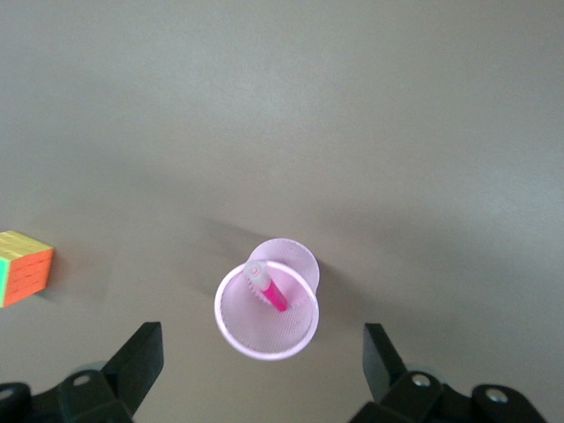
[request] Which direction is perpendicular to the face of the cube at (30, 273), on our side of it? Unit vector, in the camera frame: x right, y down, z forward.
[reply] x=0.93, y=0.34, z=-0.11
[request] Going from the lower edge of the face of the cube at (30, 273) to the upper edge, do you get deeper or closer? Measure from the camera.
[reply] Closer.
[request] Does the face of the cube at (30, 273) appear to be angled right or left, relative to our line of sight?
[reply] Right.
